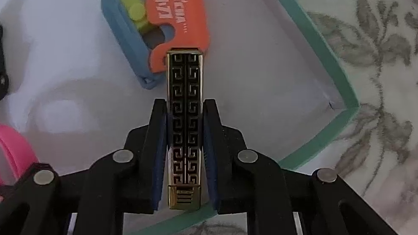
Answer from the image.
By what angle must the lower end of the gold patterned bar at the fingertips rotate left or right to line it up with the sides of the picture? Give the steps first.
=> Ends: lower (186, 209); upper (183, 48)
Result: Turn it left by 1°
